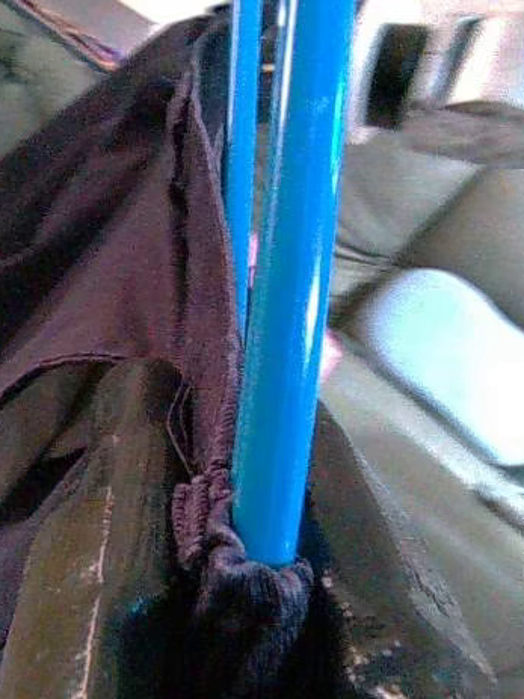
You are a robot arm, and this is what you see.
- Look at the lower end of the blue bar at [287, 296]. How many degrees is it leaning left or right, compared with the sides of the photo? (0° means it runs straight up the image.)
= Left by 6°
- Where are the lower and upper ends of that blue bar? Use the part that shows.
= [257, 562] and [319, 0]
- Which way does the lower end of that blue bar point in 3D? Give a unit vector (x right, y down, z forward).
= (-0.11, 0.99, -0.07)
